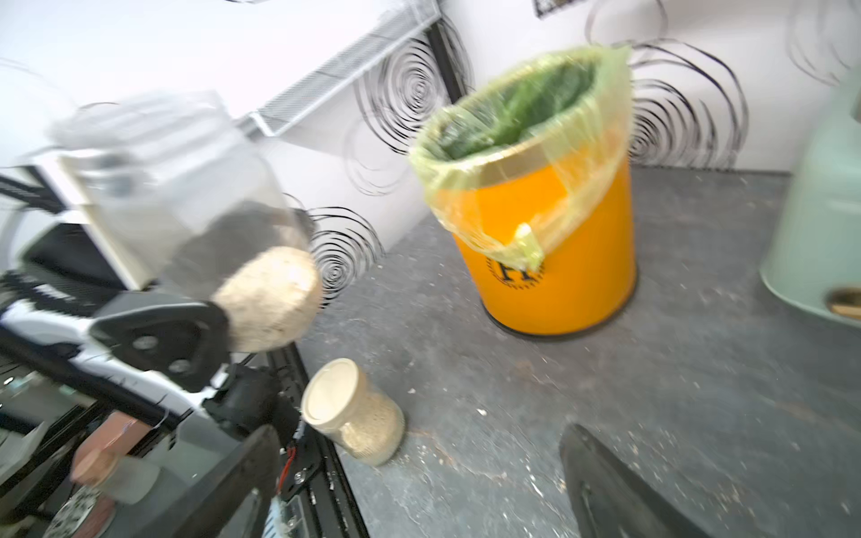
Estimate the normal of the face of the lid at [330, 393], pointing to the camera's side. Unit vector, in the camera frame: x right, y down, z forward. [-0.43, -0.69, -0.58]
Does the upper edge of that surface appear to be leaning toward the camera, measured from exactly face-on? no
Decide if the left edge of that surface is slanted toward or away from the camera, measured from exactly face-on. away
